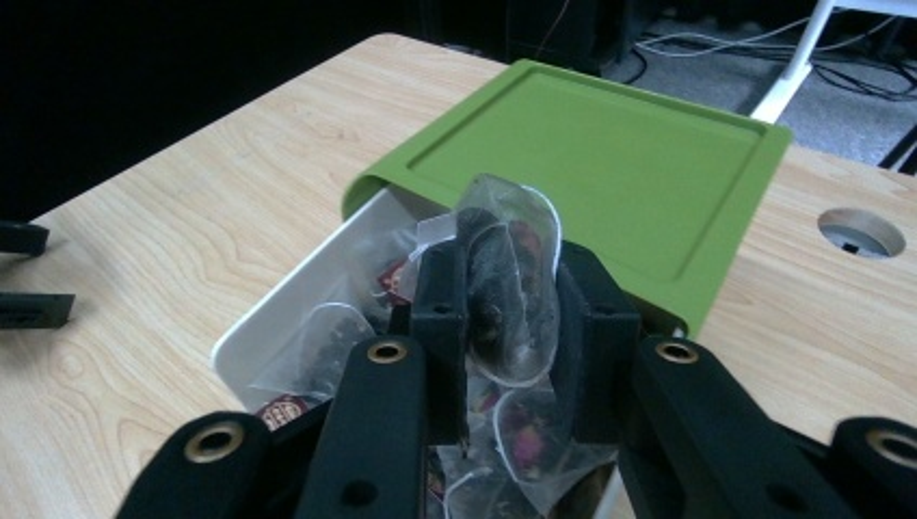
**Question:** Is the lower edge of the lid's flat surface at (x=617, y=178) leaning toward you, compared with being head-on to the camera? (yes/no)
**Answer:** yes

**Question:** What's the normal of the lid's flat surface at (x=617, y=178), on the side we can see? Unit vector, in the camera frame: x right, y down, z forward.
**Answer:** x=-0.07, y=-0.69, z=-0.72

